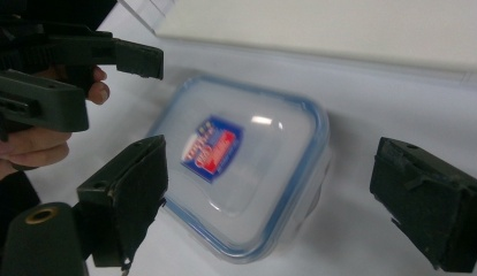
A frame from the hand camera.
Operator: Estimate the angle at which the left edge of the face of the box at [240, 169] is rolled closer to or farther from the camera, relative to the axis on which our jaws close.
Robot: 27 degrees farther from the camera
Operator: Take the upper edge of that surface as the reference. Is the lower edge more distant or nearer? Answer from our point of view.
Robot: Nearer
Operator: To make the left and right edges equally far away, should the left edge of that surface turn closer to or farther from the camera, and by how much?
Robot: Turn it 29 degrees closer to the camera
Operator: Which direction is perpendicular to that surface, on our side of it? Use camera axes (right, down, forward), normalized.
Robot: [-0.46, -0.41, -0.79]
